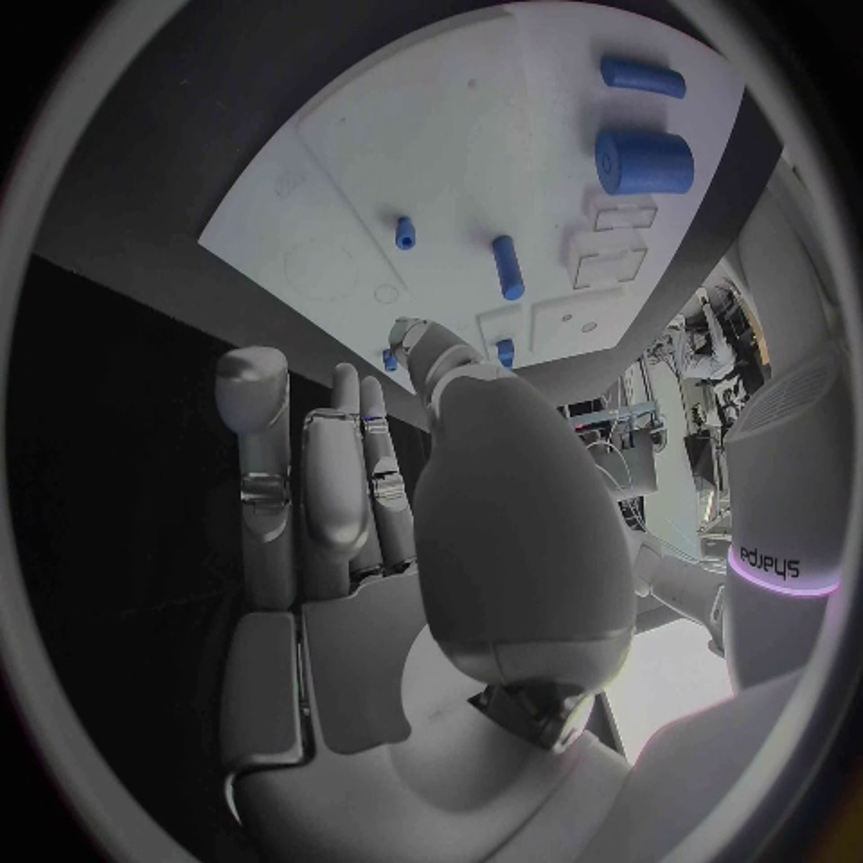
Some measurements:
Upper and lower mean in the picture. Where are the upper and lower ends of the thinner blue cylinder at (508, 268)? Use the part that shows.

(500, 236) and (515, 299)

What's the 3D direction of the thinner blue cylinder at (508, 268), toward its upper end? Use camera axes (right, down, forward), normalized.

x=-0.09, y=-0.98, z=0.16

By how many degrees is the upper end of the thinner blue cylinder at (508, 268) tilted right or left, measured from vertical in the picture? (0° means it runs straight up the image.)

Left by 13°

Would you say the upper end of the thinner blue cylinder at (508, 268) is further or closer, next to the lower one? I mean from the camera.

Further

